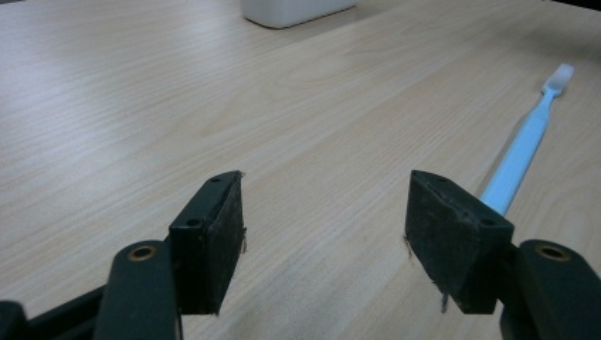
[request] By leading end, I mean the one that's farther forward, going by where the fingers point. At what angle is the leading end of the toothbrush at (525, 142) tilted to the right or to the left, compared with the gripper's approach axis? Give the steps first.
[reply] Ends: upper (564, 63); lower (492, 210)
Axis, lower to upper (right, down, forward): x=0.64, y=-0.53, z=0.55
Fingers: x=0.00, y=-0.30, z=0.95
Result: Right by 43 degrees
